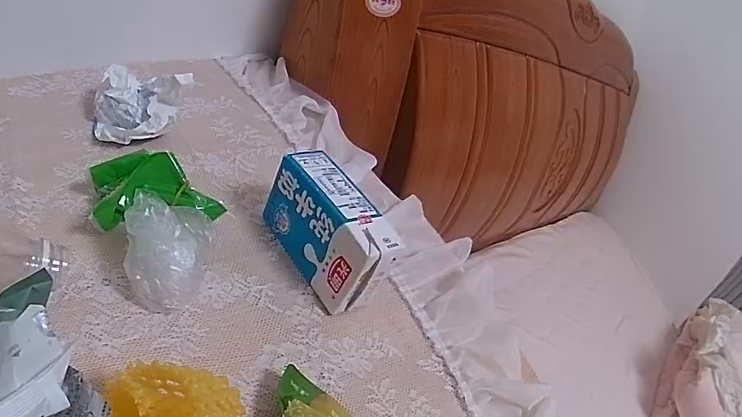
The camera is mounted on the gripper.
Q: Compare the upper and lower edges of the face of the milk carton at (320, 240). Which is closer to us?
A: Upper.
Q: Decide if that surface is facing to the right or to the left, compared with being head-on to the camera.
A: Left.
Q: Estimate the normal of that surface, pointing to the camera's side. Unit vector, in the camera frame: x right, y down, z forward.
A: x=-0.67, y=0.10, z=-0.74
